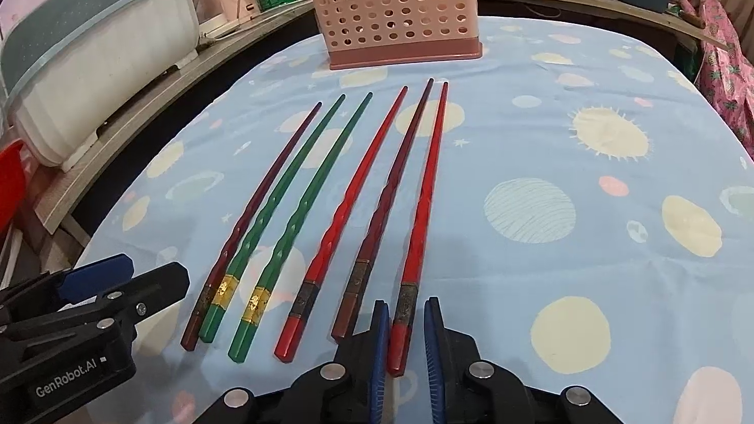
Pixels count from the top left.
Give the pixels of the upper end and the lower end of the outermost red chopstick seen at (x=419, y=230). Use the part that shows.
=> (x=445, y=82) and (x=392, y=377)
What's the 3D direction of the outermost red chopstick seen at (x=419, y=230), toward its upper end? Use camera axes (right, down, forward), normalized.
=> [0.22, -0.73, 0.64]
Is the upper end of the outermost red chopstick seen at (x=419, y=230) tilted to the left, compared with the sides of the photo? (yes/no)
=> No
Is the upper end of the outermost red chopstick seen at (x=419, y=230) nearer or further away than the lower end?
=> Further away
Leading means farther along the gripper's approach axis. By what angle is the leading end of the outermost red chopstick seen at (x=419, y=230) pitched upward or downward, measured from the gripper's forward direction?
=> 37 deg up
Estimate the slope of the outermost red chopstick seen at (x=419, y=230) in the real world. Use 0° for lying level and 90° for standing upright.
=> 0 deg
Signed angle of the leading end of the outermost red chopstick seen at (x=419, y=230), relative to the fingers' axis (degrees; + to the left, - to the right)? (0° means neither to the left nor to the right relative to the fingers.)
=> -12
